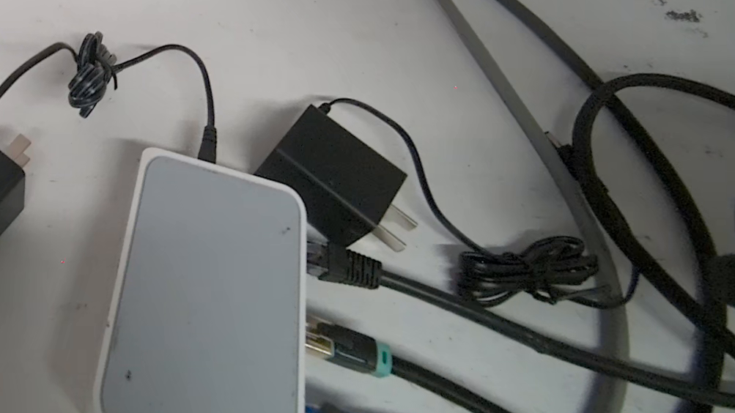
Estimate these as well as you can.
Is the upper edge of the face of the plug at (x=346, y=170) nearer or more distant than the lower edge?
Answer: more distant
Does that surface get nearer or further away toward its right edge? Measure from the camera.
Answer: further away
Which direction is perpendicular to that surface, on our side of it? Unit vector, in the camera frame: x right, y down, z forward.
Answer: x=0.52, y=-0.40, z=-0.75
